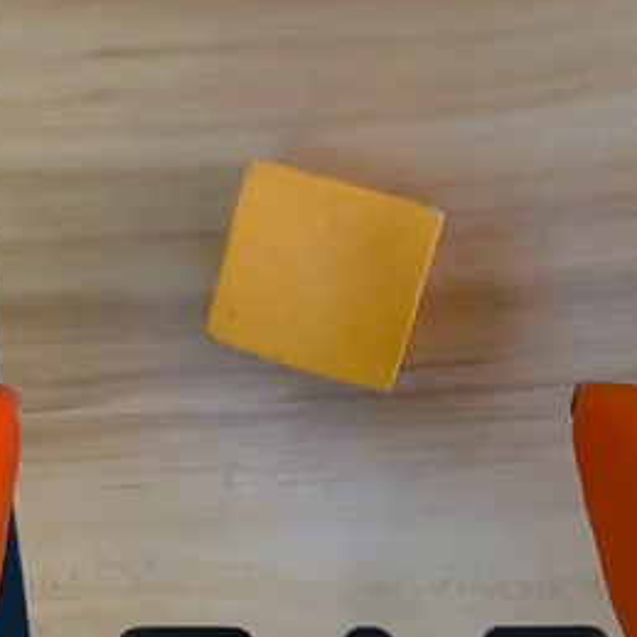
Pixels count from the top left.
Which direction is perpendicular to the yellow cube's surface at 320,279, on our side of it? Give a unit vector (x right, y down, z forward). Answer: (-0.08, 0.17, -0.98)
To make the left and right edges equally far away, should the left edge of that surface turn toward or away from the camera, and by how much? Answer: Turn it 4 degrees toward the camera
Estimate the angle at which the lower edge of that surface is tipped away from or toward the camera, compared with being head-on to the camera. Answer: 8 degrees away
